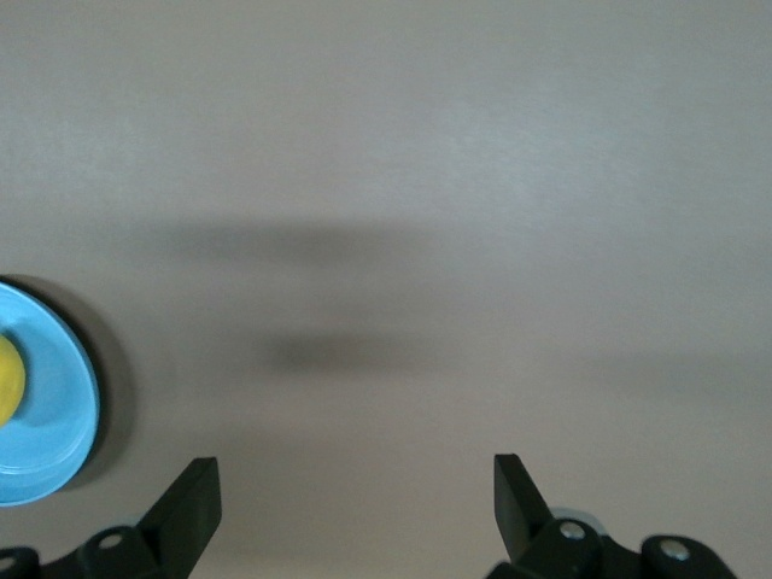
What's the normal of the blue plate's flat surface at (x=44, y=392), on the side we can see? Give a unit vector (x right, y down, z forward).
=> x=-0.09, y=0.16, z=-0.98
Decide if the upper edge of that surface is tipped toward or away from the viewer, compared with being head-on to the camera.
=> Toward
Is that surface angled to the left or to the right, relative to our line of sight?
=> Left
